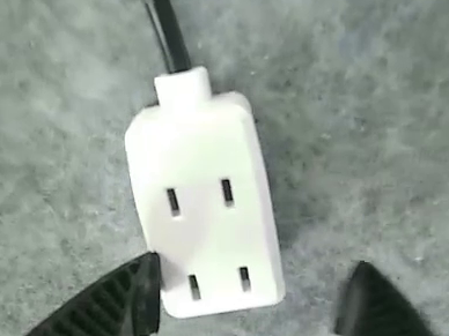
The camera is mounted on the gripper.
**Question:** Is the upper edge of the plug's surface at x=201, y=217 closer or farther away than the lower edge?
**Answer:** Closer.

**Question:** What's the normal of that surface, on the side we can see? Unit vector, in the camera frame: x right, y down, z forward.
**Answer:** (-0.05, 0.39, -0.92)

